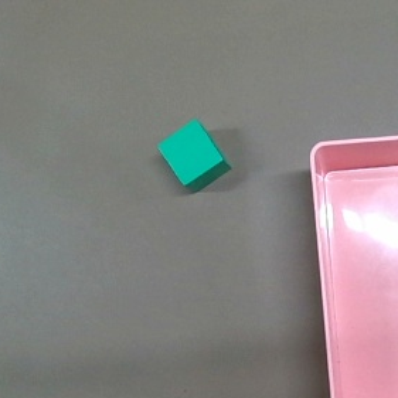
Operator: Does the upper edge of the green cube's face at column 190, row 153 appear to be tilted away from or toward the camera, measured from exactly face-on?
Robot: Away.
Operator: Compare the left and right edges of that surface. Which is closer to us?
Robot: Right.
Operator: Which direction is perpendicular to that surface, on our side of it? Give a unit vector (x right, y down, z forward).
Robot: x=-0.23, y=-0.09, z=-0.97
